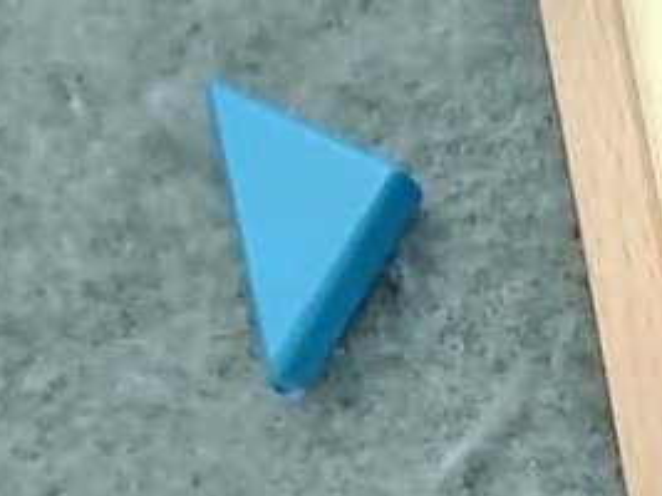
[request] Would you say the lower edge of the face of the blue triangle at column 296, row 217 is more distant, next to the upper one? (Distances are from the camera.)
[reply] no
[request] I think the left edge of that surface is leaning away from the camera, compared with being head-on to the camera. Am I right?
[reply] yes
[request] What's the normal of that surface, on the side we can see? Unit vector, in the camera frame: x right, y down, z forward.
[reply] (-0.45, -0.41, -0.79)
